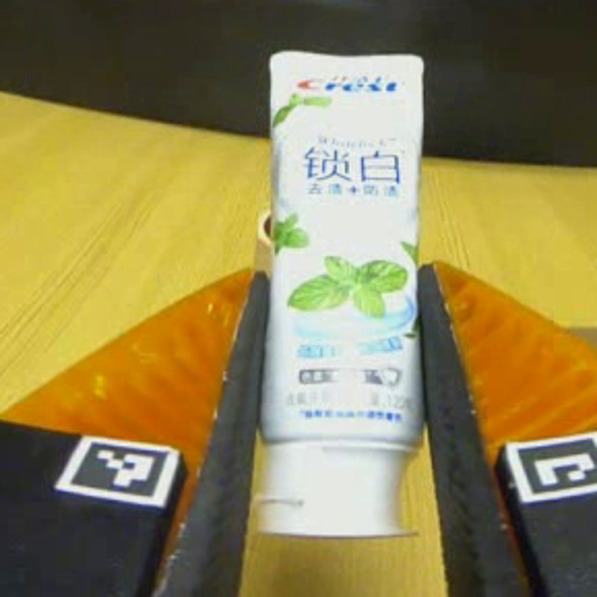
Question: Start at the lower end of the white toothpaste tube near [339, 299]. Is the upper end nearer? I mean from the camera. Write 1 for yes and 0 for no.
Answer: 0

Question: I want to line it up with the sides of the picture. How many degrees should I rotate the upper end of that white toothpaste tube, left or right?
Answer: turn it 2° left

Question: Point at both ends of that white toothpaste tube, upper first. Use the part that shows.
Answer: [346, 54] and [331, 537]

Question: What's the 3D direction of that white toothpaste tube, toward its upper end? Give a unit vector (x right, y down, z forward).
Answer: (0.05, -0.99, 0.16)

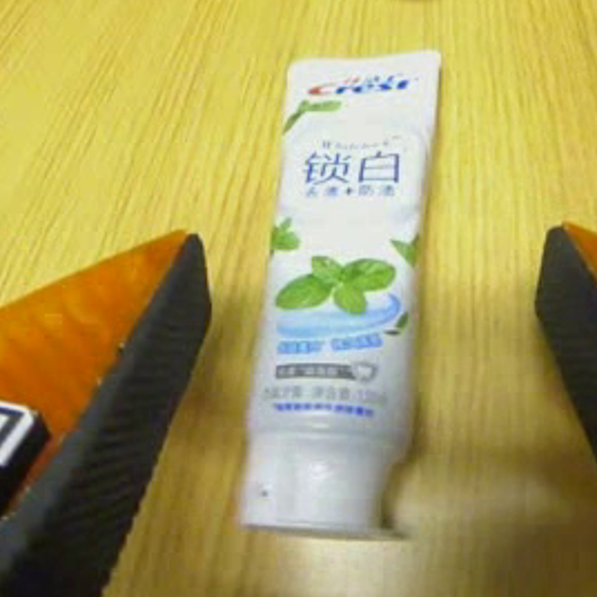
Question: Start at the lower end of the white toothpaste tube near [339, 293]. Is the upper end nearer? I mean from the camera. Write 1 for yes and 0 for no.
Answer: 0

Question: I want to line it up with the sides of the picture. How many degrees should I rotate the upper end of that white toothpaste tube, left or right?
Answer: turn it 7° left

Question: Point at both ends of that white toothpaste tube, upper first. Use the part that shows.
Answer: [369, 46] and [310, 534]

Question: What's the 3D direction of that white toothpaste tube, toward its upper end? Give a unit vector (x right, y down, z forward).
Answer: (0.13, -0.90, 0.43)

